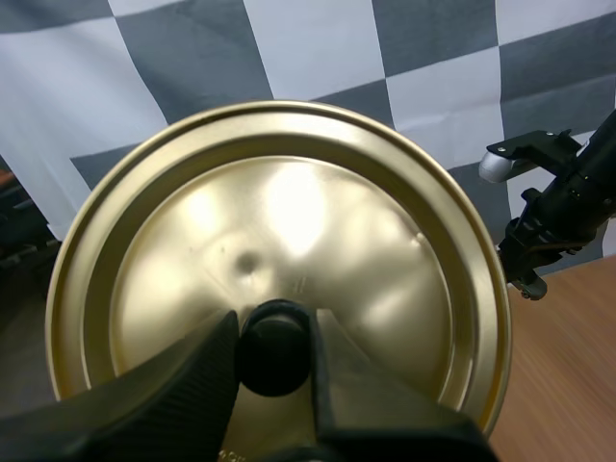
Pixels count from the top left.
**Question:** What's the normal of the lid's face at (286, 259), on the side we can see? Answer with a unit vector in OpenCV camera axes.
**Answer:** [-0.05, -0.06, -1.00]

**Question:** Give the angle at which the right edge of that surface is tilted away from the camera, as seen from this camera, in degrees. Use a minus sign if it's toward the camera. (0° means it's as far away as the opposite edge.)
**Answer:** -6

